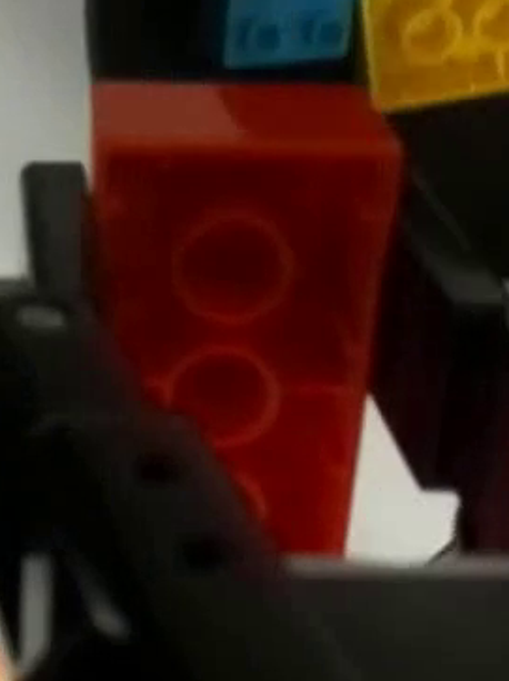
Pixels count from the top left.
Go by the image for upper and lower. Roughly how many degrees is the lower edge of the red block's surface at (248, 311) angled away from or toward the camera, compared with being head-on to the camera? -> away by 26°
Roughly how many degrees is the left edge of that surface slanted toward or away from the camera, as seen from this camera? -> toward by 7°
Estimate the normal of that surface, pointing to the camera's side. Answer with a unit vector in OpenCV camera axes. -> [0.12, 0.46, -0.88]
